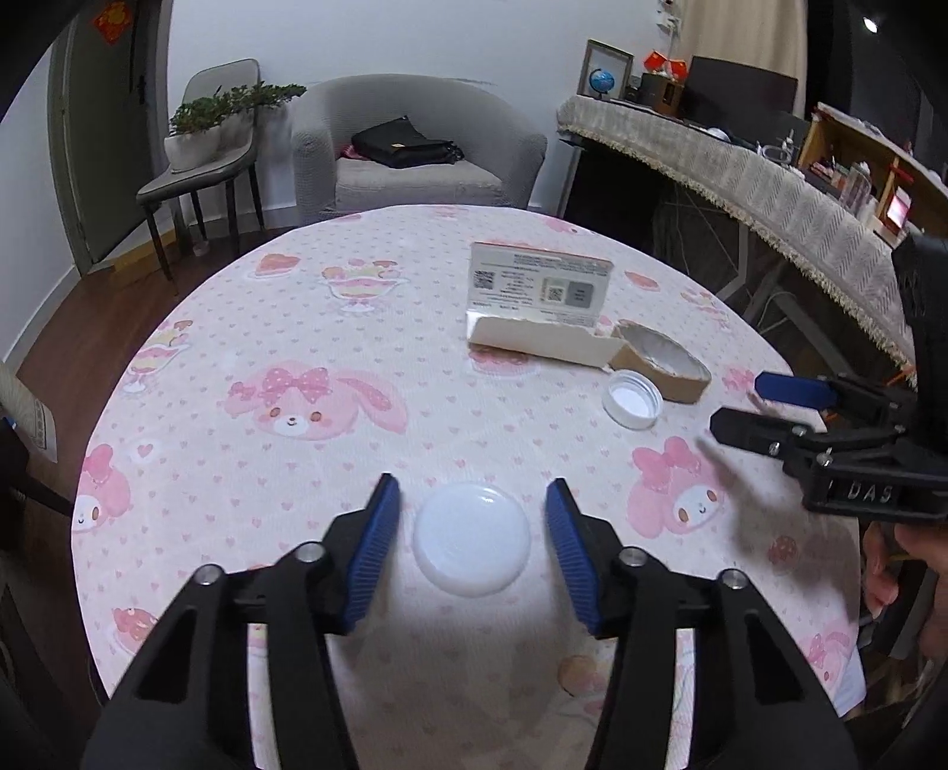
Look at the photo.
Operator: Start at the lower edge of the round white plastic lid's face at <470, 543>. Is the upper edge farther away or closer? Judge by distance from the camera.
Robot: farther away
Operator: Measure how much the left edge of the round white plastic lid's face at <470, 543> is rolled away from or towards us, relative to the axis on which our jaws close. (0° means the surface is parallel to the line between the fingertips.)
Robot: 8 degrees towards
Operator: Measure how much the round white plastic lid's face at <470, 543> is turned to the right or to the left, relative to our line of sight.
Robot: 9 degrees right
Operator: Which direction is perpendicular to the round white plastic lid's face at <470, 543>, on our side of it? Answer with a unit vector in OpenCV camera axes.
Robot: [0.15, -0.63, -0.76]
